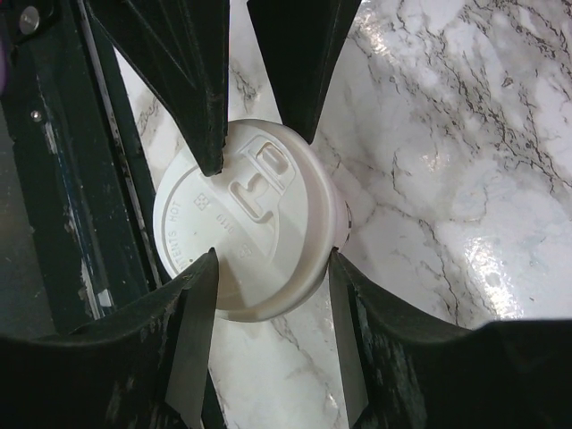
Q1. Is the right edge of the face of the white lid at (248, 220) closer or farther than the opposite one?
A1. closer

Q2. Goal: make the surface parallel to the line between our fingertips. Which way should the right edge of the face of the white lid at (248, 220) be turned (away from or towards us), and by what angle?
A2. turn it away from us by 21°

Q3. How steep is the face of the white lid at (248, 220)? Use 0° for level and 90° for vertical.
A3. 1°

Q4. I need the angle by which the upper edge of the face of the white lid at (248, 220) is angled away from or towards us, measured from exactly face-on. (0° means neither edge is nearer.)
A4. away by 2°

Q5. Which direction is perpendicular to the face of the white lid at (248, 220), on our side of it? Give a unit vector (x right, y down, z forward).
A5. (-0.36, -0.04, -0.93)

